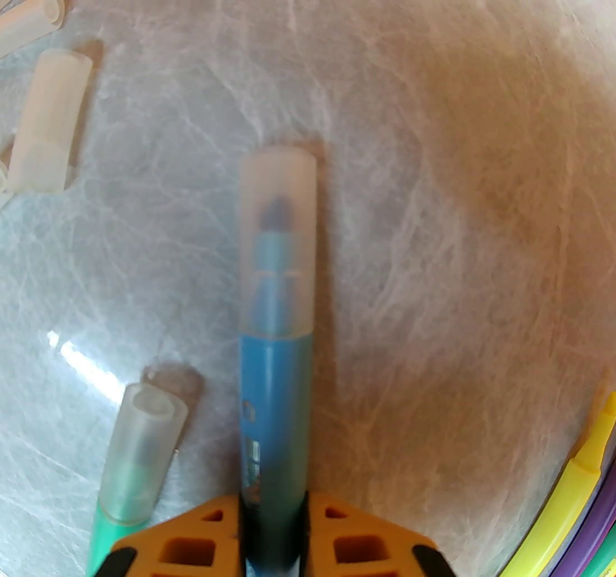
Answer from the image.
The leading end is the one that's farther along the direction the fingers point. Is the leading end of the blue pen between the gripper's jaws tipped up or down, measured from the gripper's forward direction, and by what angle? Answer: 68 degrees up
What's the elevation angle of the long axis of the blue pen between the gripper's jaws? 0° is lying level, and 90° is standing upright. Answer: 3 degrees
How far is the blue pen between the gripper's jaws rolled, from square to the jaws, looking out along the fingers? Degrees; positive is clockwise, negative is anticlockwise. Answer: 2
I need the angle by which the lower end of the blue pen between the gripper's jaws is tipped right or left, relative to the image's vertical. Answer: 2 degrees left
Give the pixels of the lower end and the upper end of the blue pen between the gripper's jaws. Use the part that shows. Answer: 269,575 and 281,146
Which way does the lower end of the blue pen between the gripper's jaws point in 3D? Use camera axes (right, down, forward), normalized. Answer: (-0.03, 1.00, 0.03)
